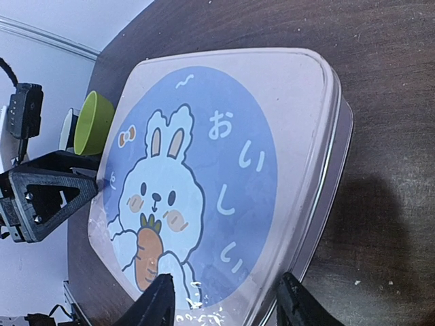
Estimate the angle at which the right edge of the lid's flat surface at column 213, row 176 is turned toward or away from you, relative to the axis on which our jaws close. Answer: Toward by 37°.
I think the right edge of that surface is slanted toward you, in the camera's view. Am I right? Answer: Yes.
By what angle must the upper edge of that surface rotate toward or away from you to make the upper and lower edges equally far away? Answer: Turn it toward me by 7°.
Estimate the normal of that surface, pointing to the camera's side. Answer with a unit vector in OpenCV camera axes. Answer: x=-0.63, y=-0.13, z=-0.77
